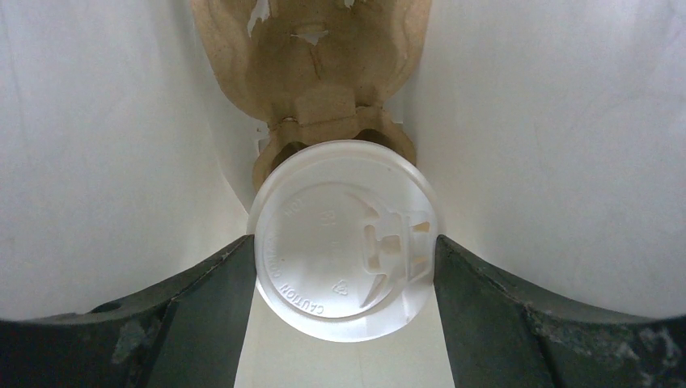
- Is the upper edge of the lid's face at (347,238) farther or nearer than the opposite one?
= Nearer
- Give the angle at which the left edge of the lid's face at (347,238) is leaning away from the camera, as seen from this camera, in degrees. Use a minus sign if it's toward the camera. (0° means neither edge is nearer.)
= -2
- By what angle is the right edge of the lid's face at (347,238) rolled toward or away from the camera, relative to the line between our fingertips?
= 2 deg away
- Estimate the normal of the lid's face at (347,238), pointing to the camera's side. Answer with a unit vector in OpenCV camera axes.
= [0.02, 0.12, -0.99]
